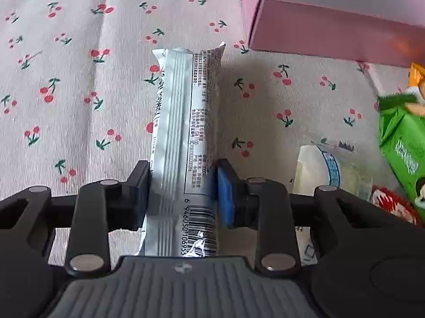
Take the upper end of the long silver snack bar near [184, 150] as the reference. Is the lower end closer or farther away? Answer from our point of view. Closer
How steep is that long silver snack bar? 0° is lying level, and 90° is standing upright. 1 degree
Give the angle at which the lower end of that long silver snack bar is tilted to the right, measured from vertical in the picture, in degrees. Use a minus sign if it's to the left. -3
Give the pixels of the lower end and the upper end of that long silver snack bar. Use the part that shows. [178, 257] and [190, 42]
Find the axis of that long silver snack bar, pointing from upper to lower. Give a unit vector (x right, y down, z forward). x=-0.01, y=0.93, z=-0.37
